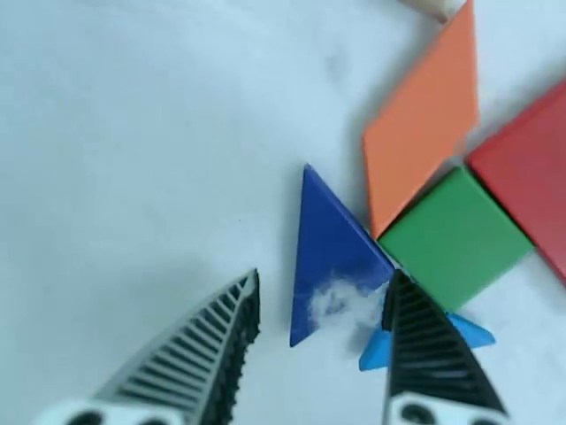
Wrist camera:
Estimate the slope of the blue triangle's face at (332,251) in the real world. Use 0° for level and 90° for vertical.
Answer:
3°.
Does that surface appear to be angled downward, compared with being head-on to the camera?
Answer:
Yes.
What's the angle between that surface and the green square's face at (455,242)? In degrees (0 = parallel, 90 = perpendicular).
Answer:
0°.
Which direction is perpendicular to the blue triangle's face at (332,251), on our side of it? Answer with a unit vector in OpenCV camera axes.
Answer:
x=-0.09, y=0.29, z=-0.95
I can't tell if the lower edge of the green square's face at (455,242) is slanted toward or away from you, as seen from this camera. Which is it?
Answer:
Away from me.
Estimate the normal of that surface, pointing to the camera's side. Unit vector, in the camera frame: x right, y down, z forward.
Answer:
x=-0.10, y=0.30, z=-0.95
